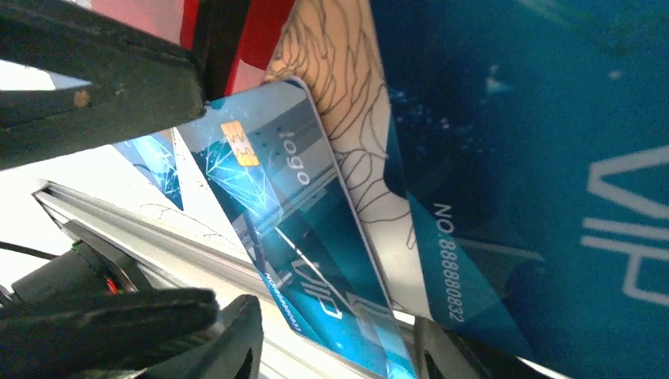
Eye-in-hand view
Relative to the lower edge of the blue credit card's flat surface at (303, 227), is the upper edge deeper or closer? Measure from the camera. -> closer
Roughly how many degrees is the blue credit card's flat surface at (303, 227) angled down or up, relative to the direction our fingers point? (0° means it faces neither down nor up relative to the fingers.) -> 13° down
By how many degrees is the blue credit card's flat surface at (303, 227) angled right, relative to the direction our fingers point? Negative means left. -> -36
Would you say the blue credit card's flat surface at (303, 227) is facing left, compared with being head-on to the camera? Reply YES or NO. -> YES
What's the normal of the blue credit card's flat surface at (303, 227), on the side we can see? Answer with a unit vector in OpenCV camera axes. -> x=-0.59, y=0.52, z=-0.62
